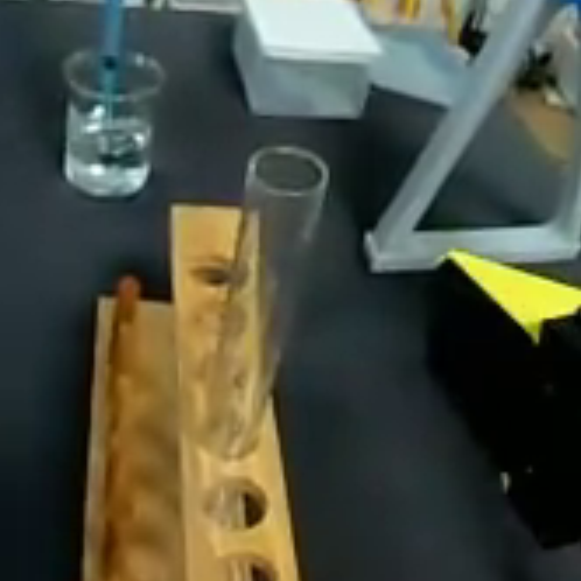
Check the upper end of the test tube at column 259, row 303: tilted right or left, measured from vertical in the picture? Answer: Right.
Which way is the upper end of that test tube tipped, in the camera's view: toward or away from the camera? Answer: Toward.
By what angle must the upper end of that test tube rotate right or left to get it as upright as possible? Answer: 0°.
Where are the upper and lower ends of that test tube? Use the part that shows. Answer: column 296, row 148 and column 217, row 455
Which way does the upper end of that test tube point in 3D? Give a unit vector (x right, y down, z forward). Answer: (0.18, -0.67, -0.72)
